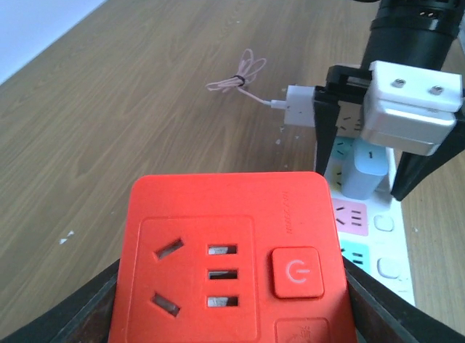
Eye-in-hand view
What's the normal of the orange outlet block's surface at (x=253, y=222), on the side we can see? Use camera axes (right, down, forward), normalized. (0.02, -0.45, -0.89)
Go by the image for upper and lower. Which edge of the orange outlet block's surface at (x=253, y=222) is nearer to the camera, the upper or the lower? Lower.
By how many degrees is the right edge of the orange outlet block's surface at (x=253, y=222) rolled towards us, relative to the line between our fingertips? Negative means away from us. -1
